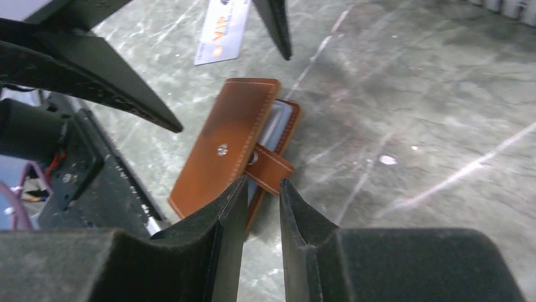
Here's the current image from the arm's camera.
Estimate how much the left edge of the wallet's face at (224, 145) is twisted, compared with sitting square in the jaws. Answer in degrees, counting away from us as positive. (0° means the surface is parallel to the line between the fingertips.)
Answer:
42
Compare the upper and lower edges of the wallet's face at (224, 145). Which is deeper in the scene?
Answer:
the upper edge
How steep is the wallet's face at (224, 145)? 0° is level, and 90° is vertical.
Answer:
16 degrees
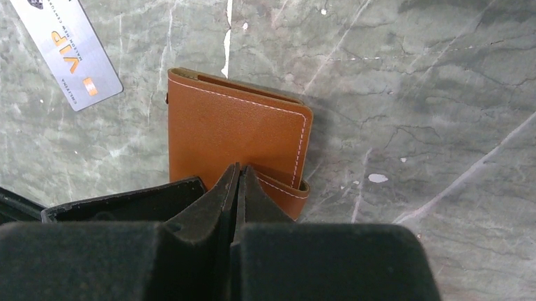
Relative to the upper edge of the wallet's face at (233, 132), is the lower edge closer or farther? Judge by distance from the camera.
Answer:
farther
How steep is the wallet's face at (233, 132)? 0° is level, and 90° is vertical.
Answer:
3 degrees
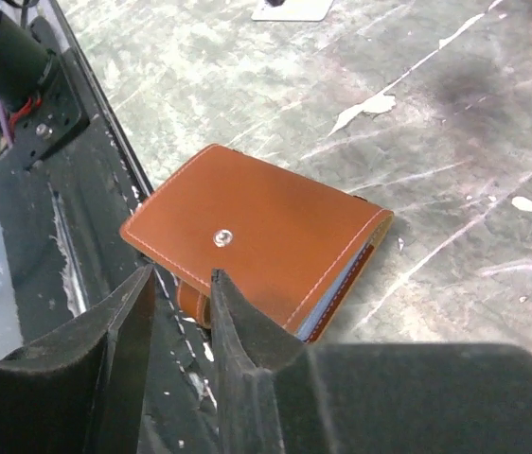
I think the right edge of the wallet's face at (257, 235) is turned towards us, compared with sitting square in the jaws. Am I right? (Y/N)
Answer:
Y
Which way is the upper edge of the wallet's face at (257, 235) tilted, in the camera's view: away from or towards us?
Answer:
away from us
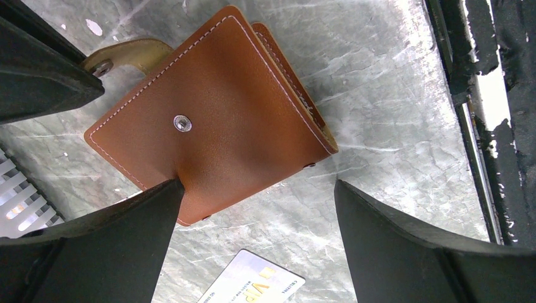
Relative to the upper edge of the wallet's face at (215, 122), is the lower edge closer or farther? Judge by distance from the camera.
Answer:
farther
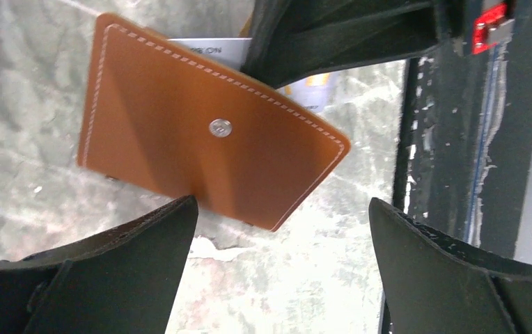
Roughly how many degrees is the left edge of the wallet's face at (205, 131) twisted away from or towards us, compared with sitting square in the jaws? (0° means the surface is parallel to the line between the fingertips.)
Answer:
0 degrees
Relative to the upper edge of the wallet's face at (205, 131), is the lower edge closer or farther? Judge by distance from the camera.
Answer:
farther
